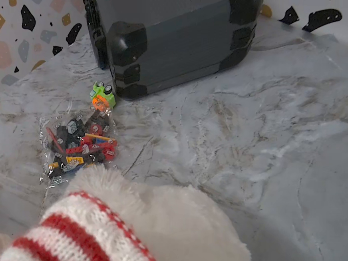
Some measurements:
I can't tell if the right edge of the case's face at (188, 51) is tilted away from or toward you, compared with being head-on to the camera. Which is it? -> Away
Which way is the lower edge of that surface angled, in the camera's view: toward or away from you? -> Away
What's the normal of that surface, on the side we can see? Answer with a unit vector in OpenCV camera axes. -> [0.32, 0.66, -0.68]
